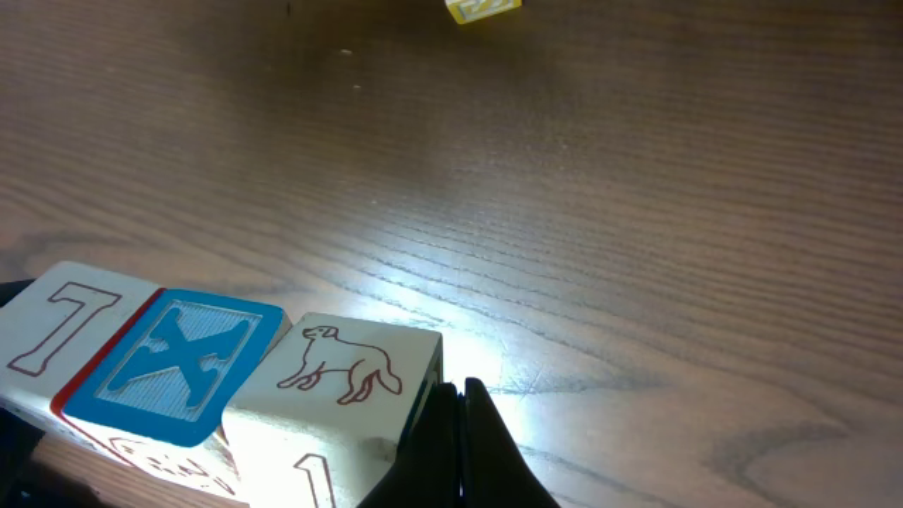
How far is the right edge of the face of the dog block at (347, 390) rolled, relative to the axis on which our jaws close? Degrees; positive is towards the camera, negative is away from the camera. 0
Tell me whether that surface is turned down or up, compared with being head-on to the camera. up
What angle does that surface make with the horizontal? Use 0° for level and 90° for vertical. 70 degrees
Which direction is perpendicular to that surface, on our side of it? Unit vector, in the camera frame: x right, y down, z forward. x=0.02, y=-0.85, z=-0.53
